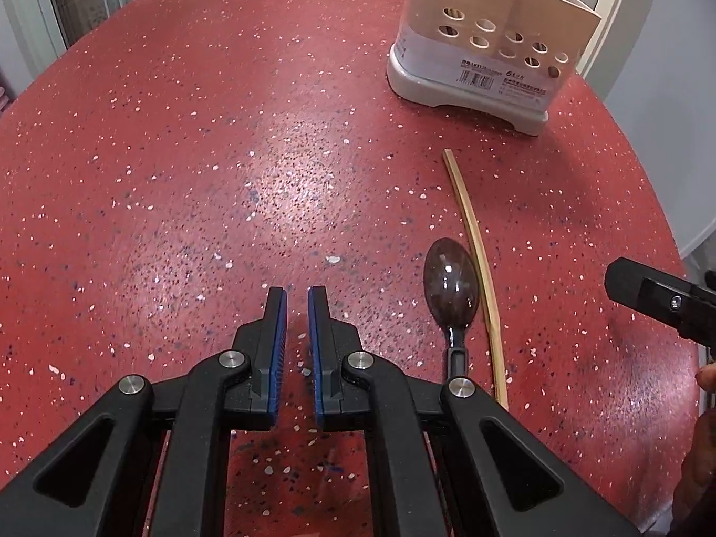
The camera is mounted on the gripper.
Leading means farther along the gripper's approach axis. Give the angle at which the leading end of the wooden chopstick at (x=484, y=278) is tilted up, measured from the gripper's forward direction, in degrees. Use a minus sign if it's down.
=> 40
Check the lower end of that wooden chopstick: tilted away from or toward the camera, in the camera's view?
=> Toward
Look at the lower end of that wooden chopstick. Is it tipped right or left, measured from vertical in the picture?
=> Right
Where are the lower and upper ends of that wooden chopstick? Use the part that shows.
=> (x=502, y=411) and (x=447, y=148)
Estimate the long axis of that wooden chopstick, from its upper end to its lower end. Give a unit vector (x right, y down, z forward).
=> [0.05, 0.91, -0.42]
